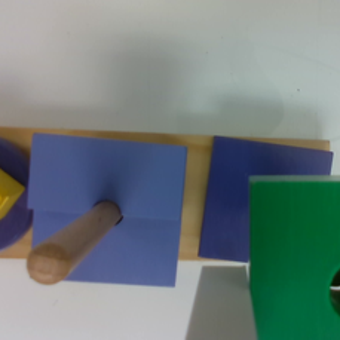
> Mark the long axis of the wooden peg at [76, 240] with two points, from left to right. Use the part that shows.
[33, 278] and [116, 205]
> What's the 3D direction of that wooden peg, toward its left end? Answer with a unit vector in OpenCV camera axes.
[-0.09, 0.10, -0.99]
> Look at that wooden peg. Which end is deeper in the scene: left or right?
right
